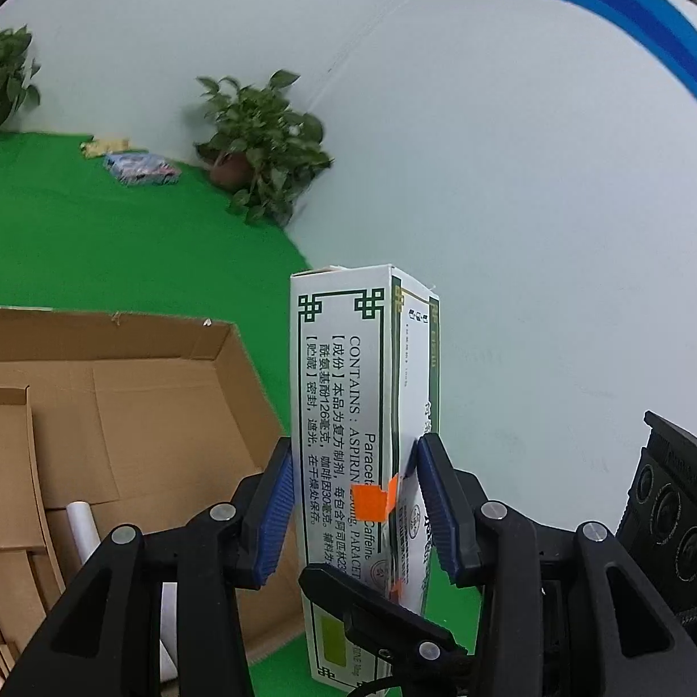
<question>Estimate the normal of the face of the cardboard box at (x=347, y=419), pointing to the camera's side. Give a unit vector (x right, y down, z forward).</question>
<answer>[-0.41, -0.04, -0.91]</answer>
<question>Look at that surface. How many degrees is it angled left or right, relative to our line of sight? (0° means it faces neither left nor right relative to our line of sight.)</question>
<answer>Left by 25 deg.</answer>
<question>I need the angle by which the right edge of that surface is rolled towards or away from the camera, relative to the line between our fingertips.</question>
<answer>Towards by 24 deg.</answer>
